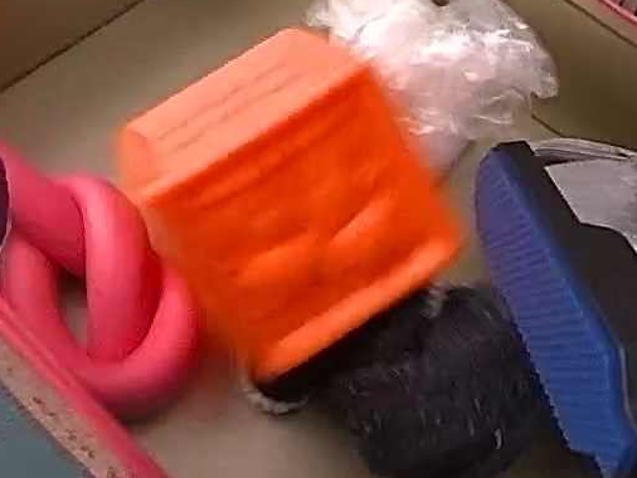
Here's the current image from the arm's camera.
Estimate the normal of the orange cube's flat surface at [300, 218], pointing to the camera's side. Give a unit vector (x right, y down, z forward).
[0.32, 0.36, -0.88]
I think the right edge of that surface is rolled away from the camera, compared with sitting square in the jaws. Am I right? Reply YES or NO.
YES
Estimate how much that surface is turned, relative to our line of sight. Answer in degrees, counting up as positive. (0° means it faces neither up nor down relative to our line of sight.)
-21
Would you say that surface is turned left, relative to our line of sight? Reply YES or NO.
NO
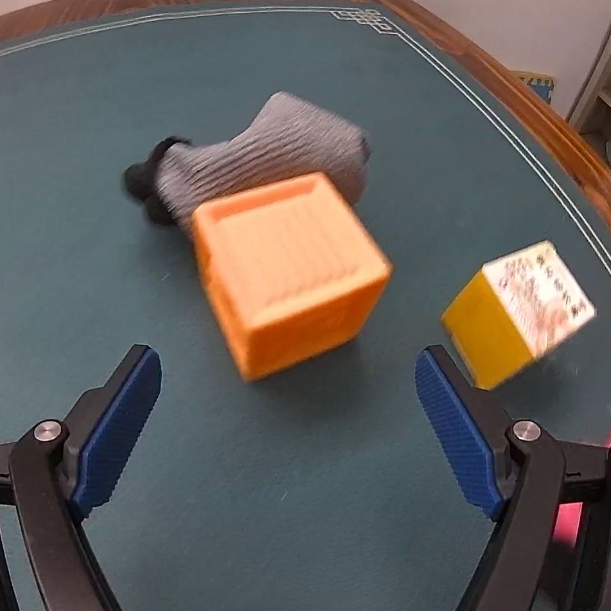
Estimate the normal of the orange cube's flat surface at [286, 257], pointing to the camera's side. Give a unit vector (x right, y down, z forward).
[0.14, -0.45, -0.88]
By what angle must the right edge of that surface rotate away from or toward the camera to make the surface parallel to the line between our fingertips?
Turn it 5 degrees toward the camera.
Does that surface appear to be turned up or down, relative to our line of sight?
Up.
